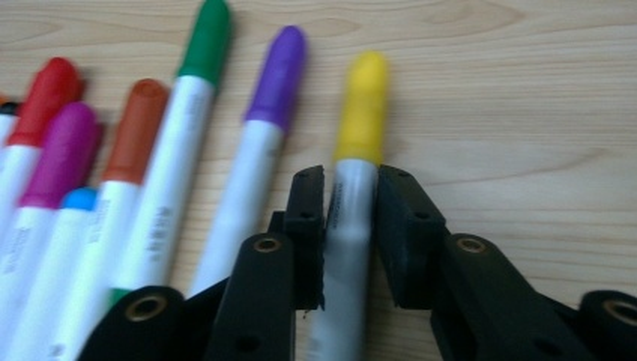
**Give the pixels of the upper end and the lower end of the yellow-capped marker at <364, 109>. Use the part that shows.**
<371, 51> and <357, 162>

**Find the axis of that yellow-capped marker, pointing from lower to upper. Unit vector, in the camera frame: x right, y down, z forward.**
[0.16, -0.93, 0.33]

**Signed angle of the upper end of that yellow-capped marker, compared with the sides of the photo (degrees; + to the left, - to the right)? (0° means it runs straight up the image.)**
-8

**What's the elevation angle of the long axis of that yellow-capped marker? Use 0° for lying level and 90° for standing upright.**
0 deg

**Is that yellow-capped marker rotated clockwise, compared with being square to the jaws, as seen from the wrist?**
yes

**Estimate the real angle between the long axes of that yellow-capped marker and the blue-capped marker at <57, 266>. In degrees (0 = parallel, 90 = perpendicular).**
8 deg

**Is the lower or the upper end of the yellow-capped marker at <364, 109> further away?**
upper

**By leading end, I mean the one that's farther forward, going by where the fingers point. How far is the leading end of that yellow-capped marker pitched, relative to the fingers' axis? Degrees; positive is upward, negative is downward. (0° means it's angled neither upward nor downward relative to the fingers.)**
52

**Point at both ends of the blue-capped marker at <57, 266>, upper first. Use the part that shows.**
<82, 187> and <25, 359>

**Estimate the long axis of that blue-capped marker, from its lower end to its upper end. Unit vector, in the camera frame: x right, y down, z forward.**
[0.03, -0.93, 0.37]

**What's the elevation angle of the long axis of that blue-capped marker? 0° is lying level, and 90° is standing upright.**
1 deg

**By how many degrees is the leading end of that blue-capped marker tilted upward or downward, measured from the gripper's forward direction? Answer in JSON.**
{"direction": "up", "degrees": 50}

